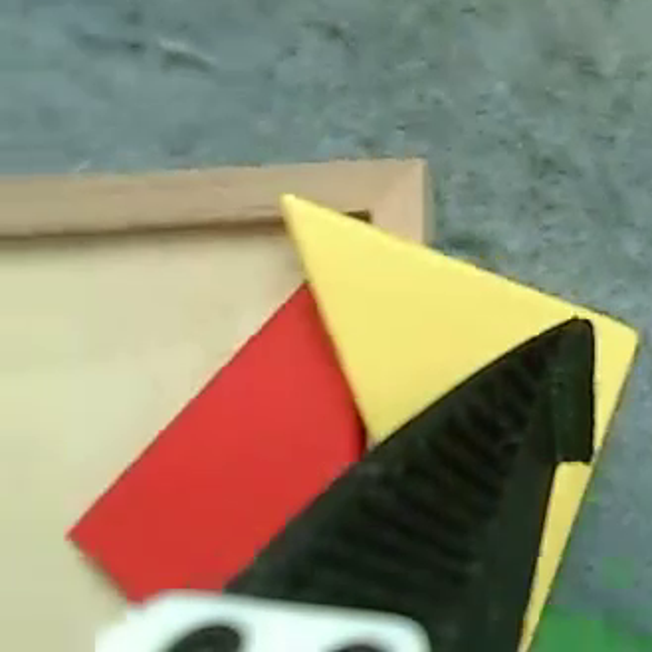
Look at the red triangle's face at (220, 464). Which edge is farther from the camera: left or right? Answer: left
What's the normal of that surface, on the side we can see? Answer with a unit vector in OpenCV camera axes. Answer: (-0.30, -0.01, -0.95)
